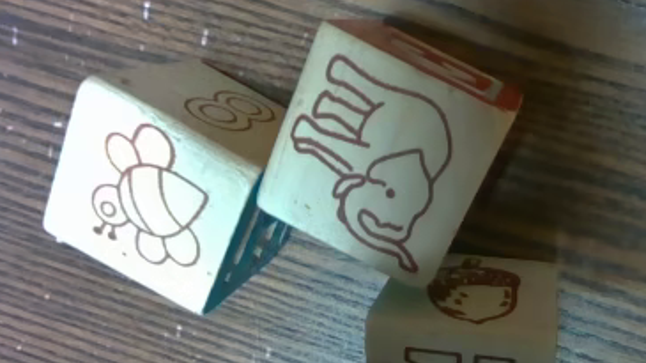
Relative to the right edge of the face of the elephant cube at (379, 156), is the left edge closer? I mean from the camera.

nope

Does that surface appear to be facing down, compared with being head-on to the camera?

yep

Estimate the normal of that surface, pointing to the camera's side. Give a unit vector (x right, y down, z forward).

(-0.36, 0.26, -0.90)

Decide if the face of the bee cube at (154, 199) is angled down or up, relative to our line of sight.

down

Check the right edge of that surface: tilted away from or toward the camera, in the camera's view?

toward the camera

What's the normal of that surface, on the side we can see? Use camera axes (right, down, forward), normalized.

(-0.36, 0.26, -0.90)

